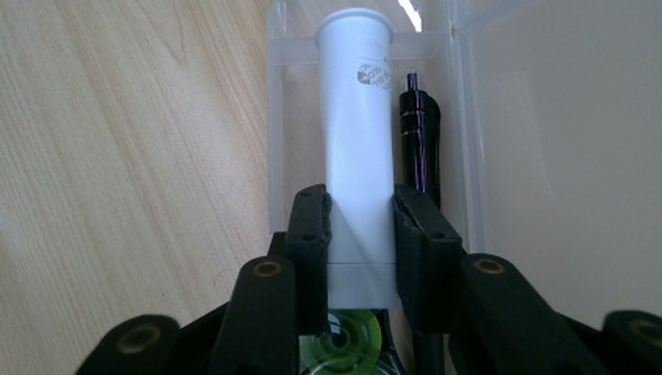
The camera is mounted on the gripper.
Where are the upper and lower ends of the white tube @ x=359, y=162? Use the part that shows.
x=353, y=8 and x=364, y=307
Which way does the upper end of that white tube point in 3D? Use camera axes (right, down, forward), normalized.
(-0.02, -0.98, 0.17)
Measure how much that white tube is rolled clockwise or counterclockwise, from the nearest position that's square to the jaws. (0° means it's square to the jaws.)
2 degrees counterclockwise
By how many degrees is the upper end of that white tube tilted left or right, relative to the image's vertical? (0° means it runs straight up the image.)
2 degrees left
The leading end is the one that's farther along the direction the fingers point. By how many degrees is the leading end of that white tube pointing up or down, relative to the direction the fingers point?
62 degrees up
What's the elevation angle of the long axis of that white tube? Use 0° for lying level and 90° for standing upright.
4 degrees
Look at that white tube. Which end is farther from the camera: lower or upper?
upper
